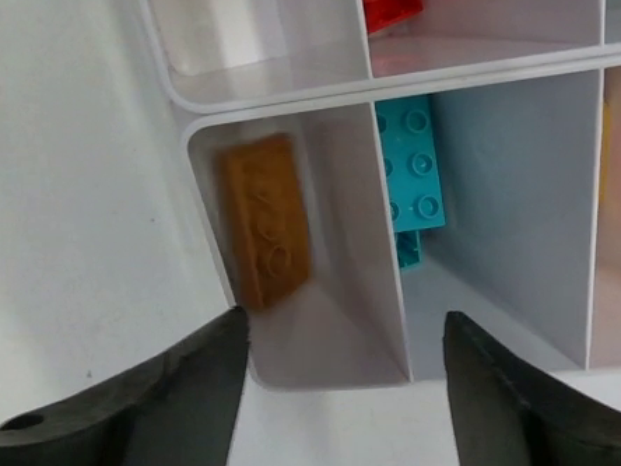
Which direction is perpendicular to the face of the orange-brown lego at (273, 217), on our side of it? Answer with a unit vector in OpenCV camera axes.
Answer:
x=0.81, y=0.13, z=-0.58
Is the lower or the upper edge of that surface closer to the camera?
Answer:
the upper edge
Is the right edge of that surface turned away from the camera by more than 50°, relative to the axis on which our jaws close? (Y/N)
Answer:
Y
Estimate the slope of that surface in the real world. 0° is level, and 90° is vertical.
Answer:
40°
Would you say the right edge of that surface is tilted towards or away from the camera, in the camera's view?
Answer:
away
